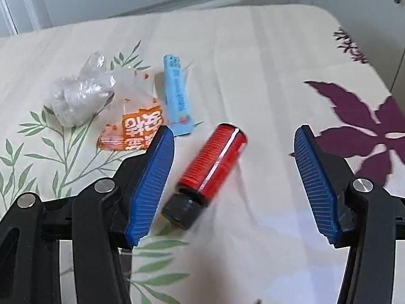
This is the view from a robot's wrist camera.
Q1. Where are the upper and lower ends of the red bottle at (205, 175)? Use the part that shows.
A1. (235, 126) and (174, 224)

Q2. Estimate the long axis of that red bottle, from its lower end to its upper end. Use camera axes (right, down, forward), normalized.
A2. [0.51, -0.79, 0.35]

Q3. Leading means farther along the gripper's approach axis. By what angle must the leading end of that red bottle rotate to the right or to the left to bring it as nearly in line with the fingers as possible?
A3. Turn it 30 degrees left

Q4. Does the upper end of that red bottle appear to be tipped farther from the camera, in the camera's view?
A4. Yes

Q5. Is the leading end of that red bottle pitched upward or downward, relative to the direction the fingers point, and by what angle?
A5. 30 degrees up

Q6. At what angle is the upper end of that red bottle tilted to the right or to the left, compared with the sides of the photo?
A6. 32 degrees right

